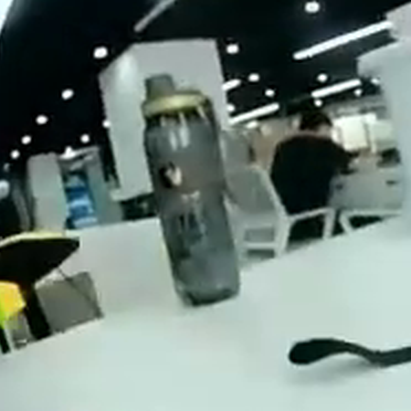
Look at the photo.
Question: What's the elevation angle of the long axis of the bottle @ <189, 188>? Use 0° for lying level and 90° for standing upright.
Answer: 86°.

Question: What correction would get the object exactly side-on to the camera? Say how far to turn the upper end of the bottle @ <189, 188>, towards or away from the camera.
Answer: Turn it towards the camera by 4°.

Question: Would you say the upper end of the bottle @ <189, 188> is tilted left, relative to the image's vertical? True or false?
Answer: True.

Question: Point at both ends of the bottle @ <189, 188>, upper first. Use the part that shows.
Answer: <167, 73> and <213, 303>

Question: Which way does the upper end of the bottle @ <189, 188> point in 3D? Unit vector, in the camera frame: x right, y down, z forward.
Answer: [-0.20, -0.98, 0.03]

